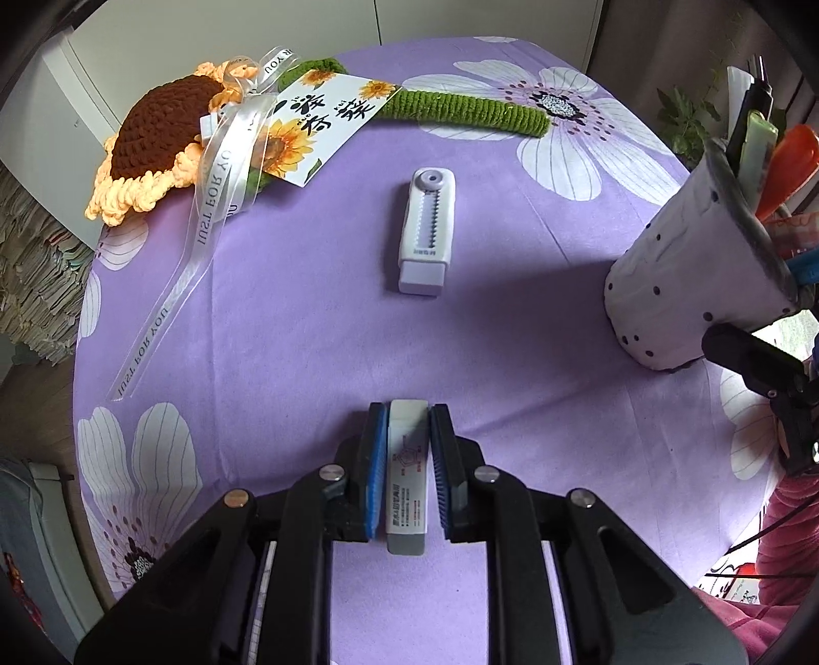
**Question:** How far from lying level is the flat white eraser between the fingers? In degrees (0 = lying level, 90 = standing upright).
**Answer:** 0 degrees

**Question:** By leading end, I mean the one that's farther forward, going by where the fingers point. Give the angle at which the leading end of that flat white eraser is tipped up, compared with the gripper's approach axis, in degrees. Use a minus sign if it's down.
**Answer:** 56

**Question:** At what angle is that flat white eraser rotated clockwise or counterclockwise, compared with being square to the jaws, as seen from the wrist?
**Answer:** 1 degree clockwise

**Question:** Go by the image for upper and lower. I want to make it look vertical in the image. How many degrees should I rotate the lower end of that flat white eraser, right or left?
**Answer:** turn it 1 degree right

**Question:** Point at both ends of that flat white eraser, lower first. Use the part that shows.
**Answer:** (405,555) and (407,399)

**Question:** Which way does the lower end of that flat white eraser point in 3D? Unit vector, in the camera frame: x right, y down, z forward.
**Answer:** (-0.02, 0.94, -0.33)

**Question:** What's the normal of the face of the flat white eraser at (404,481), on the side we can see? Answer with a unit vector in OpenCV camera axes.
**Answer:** (-0.01, -0.33, -0.94)

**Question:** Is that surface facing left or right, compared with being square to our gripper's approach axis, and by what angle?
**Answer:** 2 degrees left

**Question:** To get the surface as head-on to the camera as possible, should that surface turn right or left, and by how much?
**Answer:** turn it 2 degrees right

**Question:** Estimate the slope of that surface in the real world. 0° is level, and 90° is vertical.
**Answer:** 3 degrees

